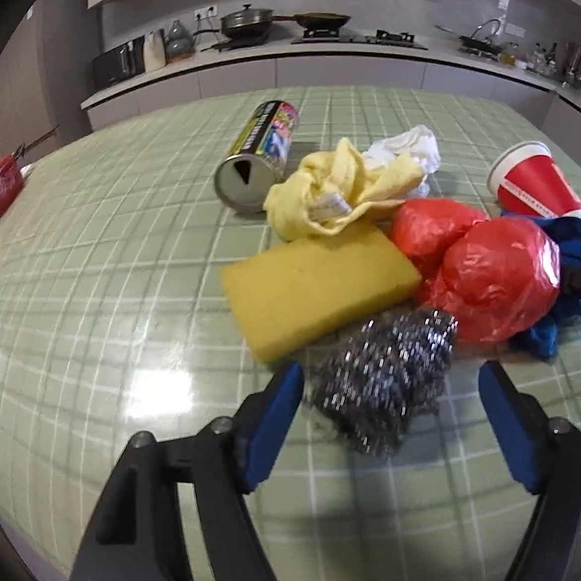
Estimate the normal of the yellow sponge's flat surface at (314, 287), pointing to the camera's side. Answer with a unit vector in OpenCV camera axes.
[-0.12, -0.56, -0.82]
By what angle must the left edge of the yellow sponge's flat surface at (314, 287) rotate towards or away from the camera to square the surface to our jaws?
turn it 7° away from the camera
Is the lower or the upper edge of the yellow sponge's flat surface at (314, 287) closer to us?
the lower edge
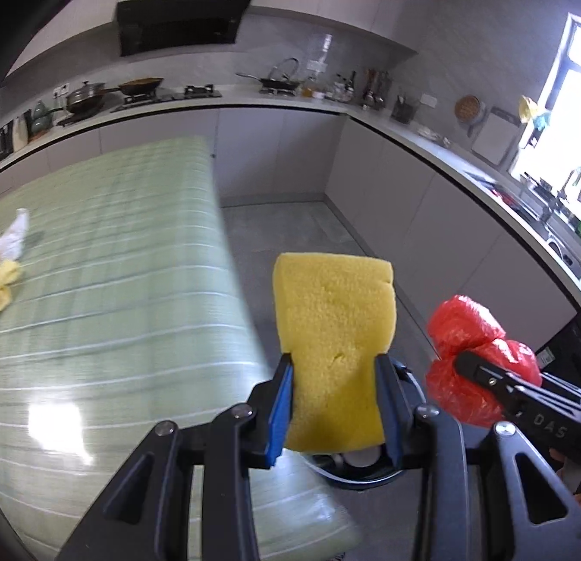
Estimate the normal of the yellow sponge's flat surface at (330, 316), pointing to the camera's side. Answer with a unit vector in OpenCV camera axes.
[0.04, -0.47, -0.88]
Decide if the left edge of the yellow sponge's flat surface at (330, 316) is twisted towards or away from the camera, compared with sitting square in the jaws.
towards the camera
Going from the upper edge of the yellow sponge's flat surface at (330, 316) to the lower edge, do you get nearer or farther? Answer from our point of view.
nearer
